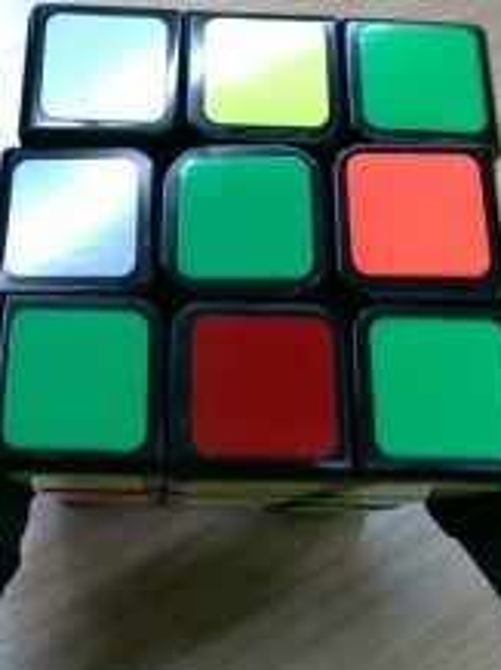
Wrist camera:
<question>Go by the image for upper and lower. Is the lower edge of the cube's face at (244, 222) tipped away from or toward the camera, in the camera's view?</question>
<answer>Toward the camera</answer>
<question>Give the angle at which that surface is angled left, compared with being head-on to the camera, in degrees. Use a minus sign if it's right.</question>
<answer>-8</answer>
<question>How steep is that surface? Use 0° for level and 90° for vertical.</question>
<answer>21°</answer>
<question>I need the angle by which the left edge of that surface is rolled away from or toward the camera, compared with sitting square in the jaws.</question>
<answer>1° toward the camera</answer>
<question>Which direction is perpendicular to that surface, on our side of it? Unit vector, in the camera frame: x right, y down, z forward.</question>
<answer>x=0.14, y=-0.23, z=-0.96</answer>
